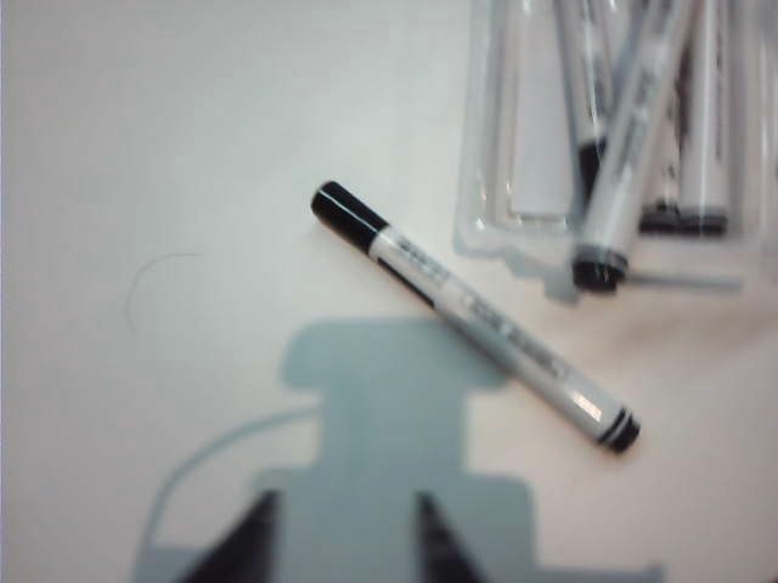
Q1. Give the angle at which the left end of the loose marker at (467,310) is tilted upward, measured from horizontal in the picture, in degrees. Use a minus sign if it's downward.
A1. 39

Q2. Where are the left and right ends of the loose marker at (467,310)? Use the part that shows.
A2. (317,188) and (632,444)

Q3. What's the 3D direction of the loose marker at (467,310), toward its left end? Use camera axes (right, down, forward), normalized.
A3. x=-0.74, y=-0.62, z=0.25

